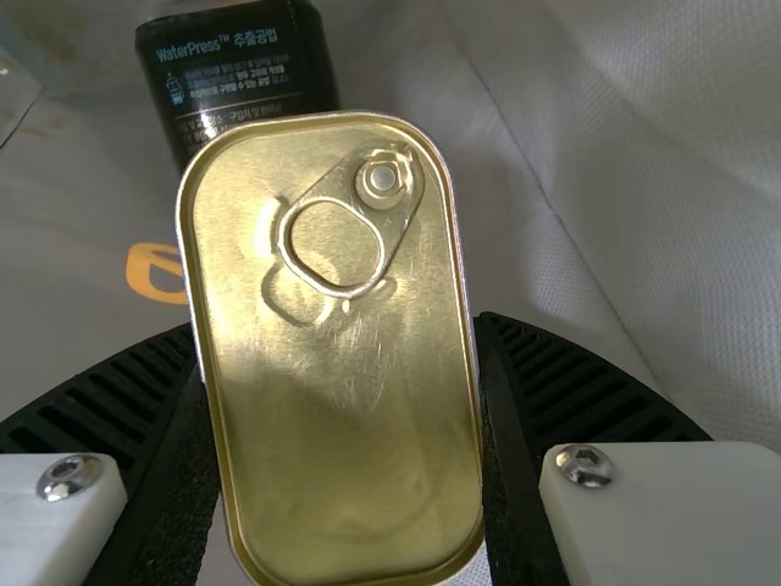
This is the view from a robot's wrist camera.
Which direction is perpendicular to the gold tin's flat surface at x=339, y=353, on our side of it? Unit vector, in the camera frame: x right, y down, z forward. x=0.07, y=0.03, z=-1.00
